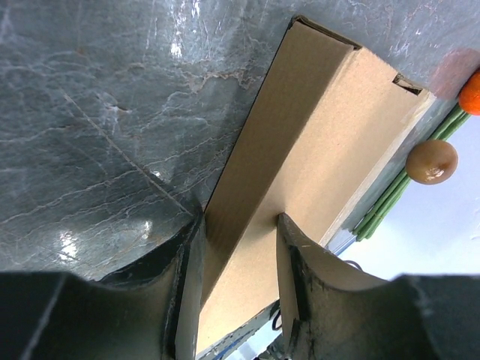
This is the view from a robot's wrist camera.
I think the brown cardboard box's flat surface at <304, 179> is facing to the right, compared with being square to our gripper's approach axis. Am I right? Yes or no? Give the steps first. Normal (right, down, forward): (0.60, 0.60, -0.53)
Fingers: (0.00, -0.76, 0.65)
Result: yes
